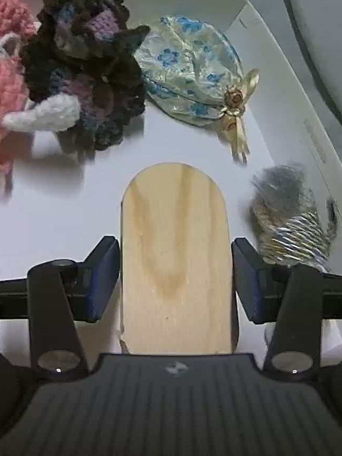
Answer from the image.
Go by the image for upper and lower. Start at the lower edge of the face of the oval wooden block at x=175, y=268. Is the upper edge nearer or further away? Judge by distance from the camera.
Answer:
further away
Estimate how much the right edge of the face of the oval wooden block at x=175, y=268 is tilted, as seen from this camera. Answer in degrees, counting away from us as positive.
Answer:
8
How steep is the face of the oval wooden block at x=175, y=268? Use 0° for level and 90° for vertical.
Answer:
19°
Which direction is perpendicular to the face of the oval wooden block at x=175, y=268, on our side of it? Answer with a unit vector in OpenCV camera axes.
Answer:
x=0.11, y=-0.43, z=-0.90
